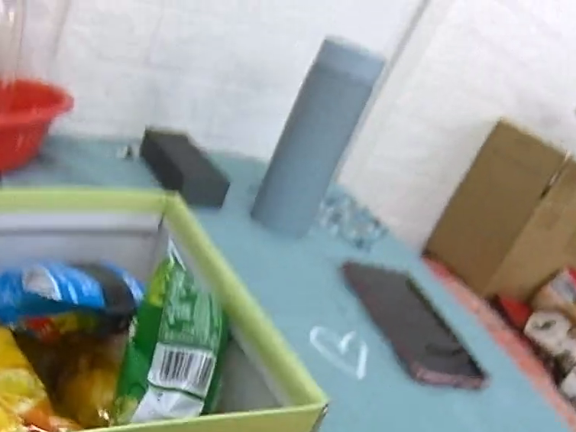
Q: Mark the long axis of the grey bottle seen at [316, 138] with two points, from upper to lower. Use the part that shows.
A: [356, 44] and [279, 235]
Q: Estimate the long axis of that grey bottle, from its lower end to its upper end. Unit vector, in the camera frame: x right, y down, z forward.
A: [0.31, -0.90, -0.31]
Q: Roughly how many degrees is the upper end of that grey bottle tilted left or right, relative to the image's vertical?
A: Right by 22°
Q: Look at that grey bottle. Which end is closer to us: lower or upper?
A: The upper end
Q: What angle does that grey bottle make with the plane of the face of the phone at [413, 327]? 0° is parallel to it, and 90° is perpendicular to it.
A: 88°
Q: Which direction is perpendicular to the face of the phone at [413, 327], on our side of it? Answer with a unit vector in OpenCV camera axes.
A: [0.33, -0.88, -0.35]
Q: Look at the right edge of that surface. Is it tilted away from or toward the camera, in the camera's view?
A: Away from the camera
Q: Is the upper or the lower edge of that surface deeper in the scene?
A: The upper edge
